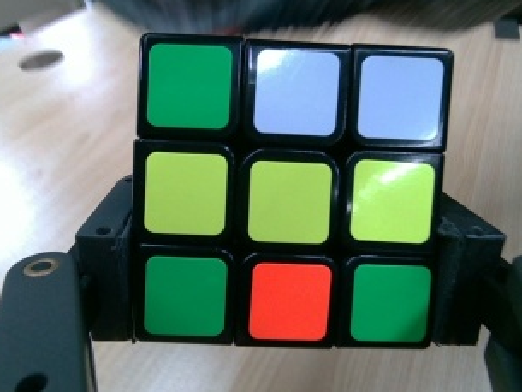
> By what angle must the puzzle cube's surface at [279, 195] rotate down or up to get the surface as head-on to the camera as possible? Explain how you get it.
Normal (right, down, forward): (0.04, 0.12, -0.99)
Result: turn it 7° up
